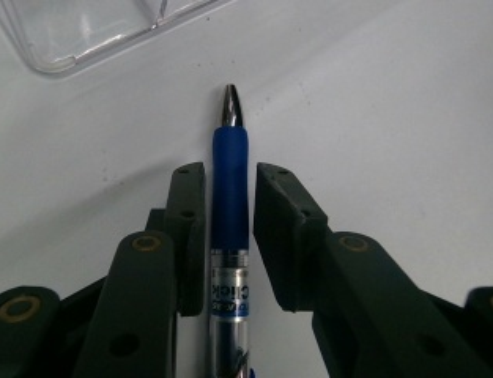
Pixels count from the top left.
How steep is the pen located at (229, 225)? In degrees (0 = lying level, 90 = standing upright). 1°
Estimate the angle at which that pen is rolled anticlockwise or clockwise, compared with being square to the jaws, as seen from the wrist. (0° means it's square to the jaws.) 1° clockwise
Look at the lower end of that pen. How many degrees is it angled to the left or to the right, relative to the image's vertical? 0°
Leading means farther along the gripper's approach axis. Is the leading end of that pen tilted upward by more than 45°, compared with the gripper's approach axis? Yes
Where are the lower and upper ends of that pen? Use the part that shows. (228, 377) and (230, 85)
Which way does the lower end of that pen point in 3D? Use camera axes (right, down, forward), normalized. (0.00, 0.99, -0.14)
